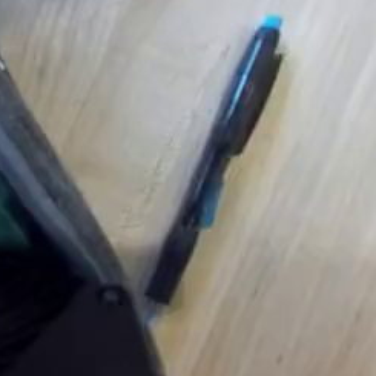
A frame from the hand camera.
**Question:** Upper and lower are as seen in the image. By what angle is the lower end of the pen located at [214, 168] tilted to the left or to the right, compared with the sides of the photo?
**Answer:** Left by 24 degrees

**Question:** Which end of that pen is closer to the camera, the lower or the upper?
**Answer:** Lower

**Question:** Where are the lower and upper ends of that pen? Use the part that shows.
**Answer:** [154, 301] and [281, 17]

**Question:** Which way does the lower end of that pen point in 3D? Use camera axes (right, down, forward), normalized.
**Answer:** [-0.37, 0.91, -0.18]

